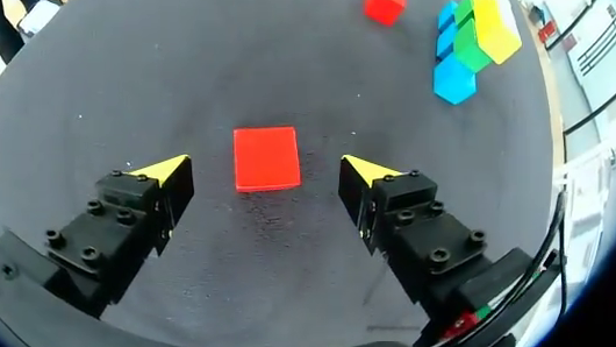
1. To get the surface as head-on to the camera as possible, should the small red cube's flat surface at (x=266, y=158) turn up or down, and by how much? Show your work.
Normal (right, down, forward): (0.28, -0.09, -0.96)
Result: Turn it 8° down
